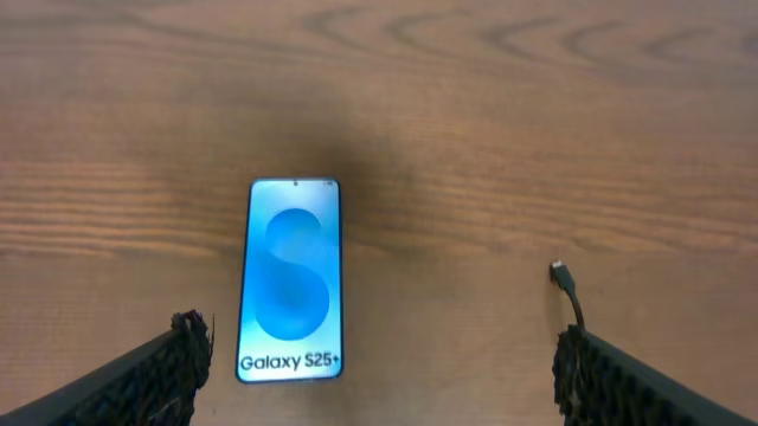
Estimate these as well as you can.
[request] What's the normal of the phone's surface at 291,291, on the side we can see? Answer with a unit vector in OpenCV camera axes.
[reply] [0.09, -0.38, -0.92]
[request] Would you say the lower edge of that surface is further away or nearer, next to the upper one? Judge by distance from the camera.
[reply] Nearer
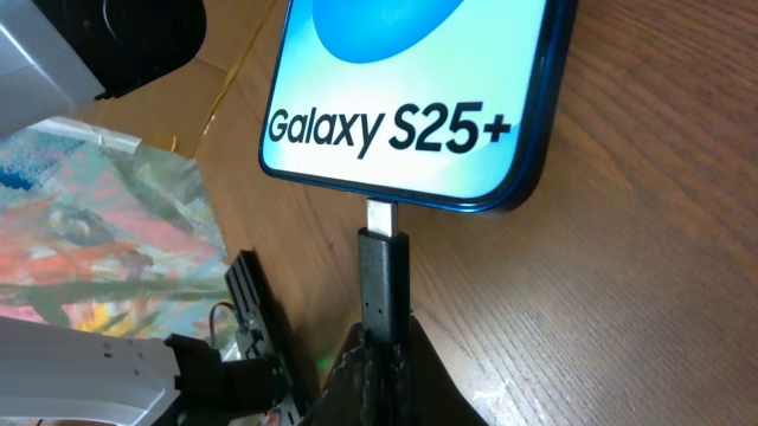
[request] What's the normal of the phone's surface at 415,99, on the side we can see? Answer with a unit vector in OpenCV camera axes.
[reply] [-0.60, -0.15, -0.78]
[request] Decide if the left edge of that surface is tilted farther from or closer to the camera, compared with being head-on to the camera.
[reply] Farther
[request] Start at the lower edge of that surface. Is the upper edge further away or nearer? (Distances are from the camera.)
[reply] Further away
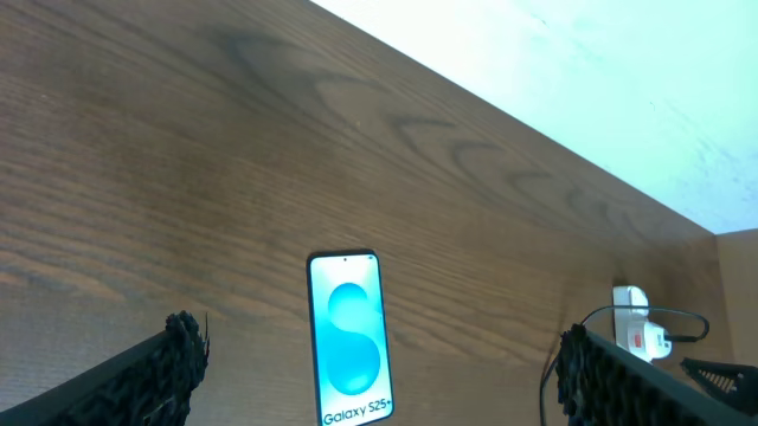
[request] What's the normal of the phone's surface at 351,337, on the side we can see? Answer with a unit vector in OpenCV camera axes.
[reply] [0.47, -0.22, -0.85]
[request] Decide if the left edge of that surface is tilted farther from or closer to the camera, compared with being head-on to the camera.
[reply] Closer
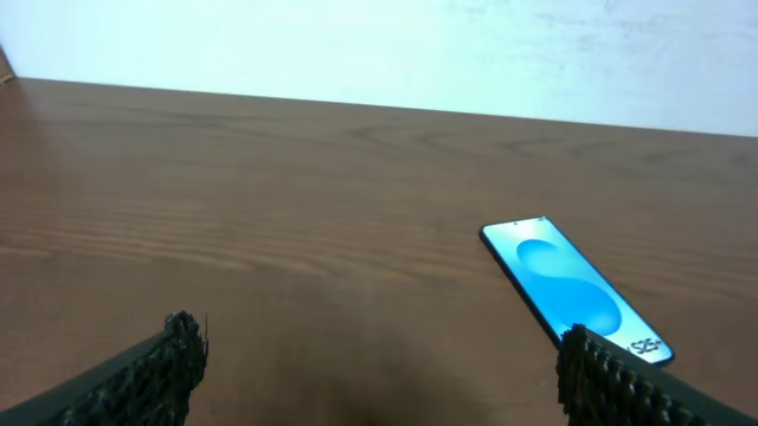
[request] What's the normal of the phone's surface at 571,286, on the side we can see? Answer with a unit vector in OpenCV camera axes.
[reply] [0.03, -0.78, -0.62]
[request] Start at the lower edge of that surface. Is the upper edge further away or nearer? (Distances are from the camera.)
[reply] Further away
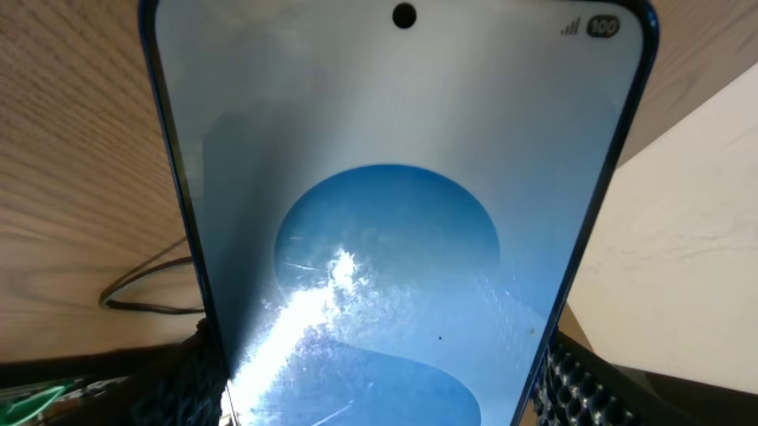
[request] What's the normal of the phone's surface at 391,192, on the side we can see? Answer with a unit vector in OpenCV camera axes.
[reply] [-0.01, 0.42, -0.91]
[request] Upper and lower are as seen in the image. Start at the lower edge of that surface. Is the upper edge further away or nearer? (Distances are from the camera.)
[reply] Nearer
